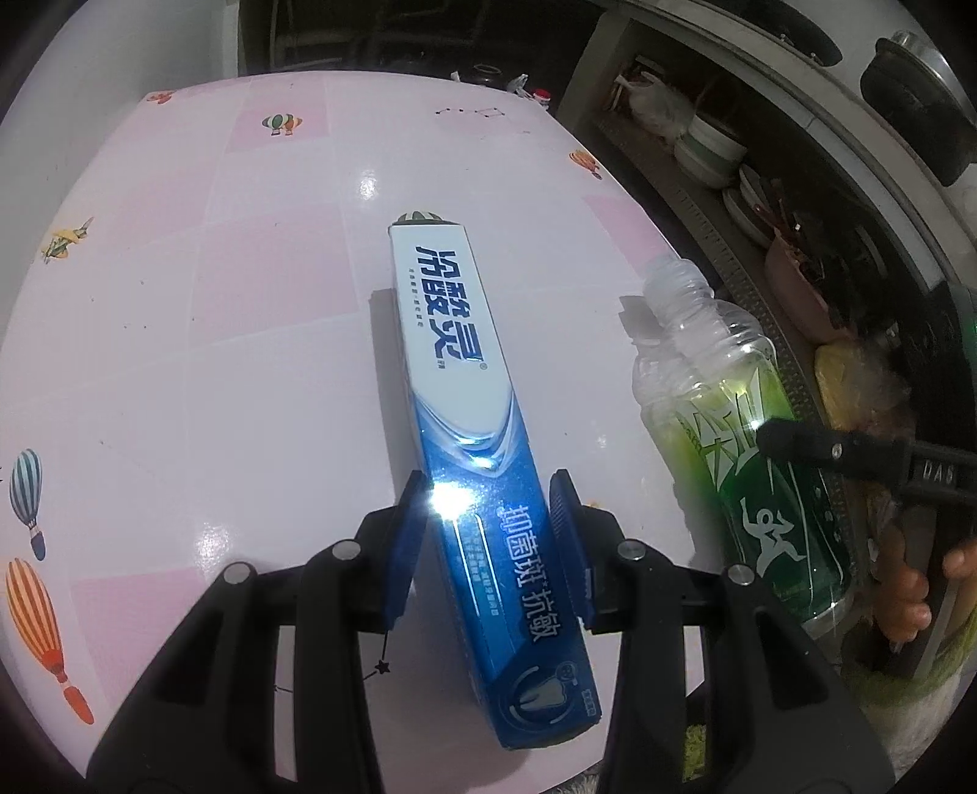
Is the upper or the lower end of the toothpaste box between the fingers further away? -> the upper end
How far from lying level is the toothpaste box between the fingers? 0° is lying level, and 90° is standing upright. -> 1°
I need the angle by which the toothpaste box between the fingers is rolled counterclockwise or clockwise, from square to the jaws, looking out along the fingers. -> 17° counterclockwise
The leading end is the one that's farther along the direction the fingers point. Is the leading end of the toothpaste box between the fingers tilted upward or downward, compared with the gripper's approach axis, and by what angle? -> 50° upward
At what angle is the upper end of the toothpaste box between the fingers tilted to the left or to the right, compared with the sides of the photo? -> 13° to the left
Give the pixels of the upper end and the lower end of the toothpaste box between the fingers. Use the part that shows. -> (424, 210) and (550, 744)
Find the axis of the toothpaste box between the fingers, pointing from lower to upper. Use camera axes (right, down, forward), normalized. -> (-0.23, -0.90, 0.38)
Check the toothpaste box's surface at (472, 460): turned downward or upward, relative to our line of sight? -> upward
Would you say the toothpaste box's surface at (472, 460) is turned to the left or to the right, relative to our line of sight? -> to the right
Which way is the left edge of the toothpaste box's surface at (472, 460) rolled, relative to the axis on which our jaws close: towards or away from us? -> towards us
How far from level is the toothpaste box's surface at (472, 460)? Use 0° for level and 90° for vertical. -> 4°
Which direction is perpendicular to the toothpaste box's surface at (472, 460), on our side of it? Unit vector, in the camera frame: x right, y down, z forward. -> (0.20, -0.43, -0.88)
